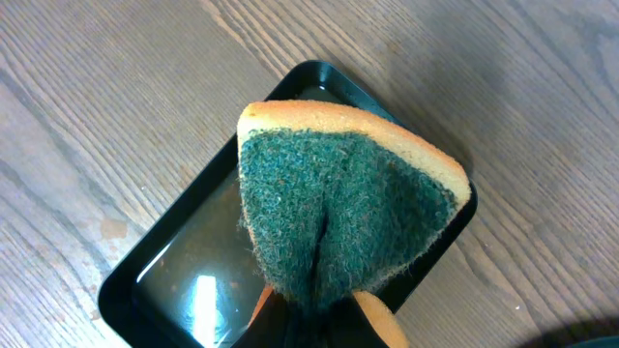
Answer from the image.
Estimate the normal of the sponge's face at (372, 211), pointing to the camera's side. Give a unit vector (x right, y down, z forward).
(-0.19, 0.08, -0.98)

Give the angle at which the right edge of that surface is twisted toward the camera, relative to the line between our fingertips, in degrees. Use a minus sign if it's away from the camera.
10

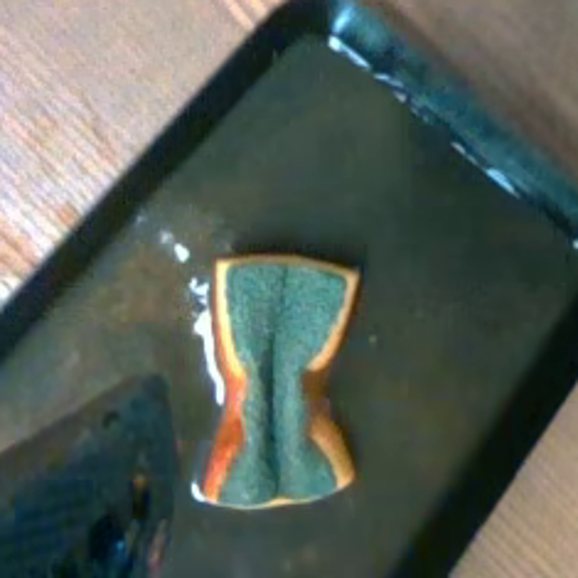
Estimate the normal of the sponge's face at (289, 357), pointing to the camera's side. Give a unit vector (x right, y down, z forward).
(0.03, 0.03, -1.00)

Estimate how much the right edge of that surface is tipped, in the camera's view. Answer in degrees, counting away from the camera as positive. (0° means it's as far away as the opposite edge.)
2

